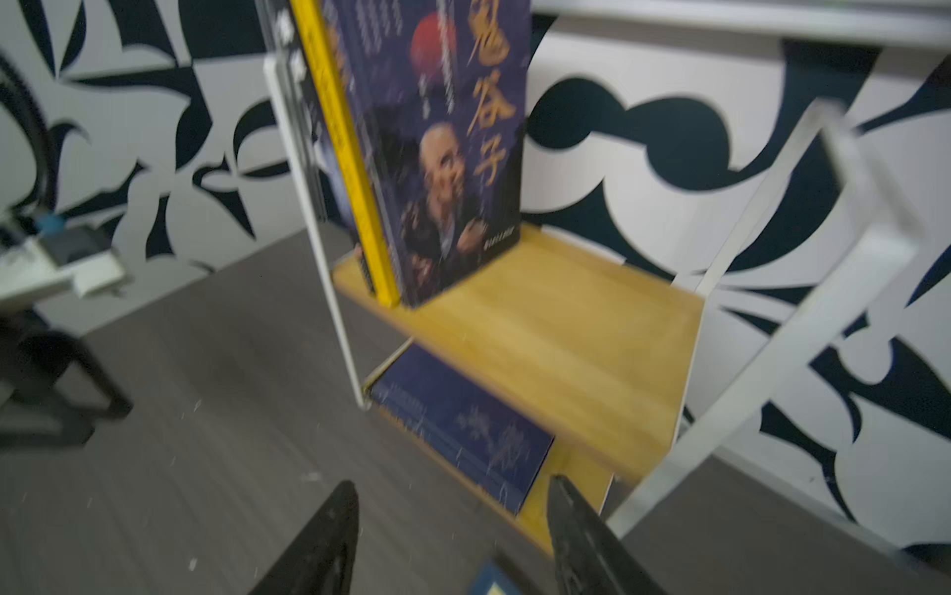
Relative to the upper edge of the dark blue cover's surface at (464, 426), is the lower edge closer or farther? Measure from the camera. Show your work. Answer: Normal (right, down, forward): (0.04, -0.66, -0.75)
Result: Closer
